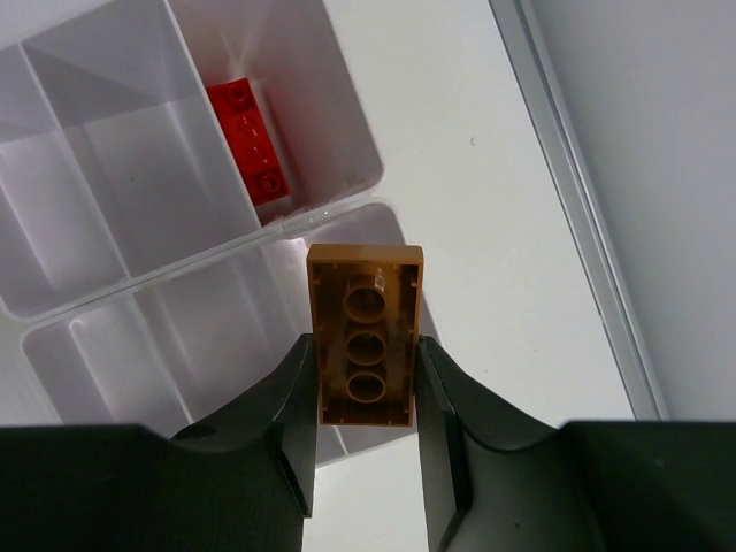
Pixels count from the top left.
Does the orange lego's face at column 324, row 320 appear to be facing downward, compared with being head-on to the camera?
Yes
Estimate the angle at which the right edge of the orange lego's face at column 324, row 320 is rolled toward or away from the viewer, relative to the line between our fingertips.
Toward by 4°
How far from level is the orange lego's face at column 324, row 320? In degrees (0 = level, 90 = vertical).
37°
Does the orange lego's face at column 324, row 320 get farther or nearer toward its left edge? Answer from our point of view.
Farther
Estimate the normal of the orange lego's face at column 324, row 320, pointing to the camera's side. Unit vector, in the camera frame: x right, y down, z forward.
[-0.08, 0.45, -0.89]
